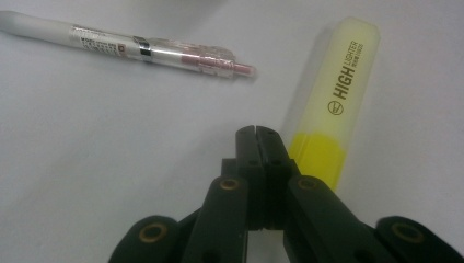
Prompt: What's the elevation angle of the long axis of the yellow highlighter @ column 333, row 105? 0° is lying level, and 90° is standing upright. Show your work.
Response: Ends: upper column 360, row 18; lower column 309, row 181
Axis, lower to upper (right, down, forward): [0.39, -0.87, 0.29]
Up: [0.07, -0.36, -0.93]
Result: 4 degrees

